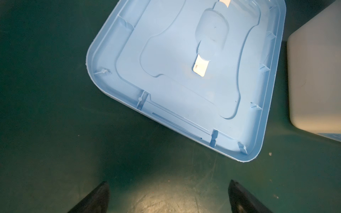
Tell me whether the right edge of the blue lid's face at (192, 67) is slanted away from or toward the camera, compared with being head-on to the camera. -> away
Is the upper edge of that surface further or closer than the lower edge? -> further
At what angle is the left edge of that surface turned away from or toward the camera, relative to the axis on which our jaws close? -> toward by 16°
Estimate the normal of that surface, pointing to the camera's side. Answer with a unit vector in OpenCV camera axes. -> (0.31, -0.21, -0.93)
